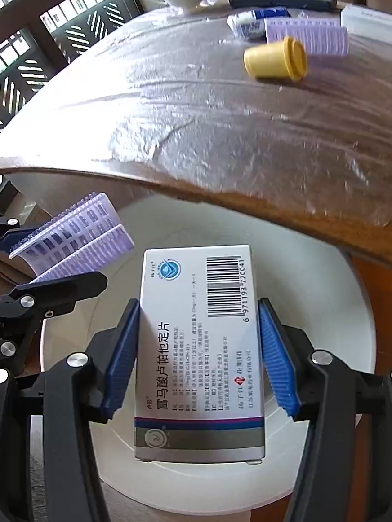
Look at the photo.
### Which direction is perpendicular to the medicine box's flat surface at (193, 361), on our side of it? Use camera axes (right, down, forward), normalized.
(-0.09, -0.48, -0.87)

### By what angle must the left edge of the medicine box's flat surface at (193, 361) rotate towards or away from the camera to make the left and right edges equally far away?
turn it 6 deg towards the camera

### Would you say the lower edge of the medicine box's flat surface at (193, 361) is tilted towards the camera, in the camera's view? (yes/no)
yes

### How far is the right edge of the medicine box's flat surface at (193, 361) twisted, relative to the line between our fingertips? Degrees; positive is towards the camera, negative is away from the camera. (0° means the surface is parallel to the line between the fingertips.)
4

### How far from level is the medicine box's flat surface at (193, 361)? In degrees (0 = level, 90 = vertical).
12 deg

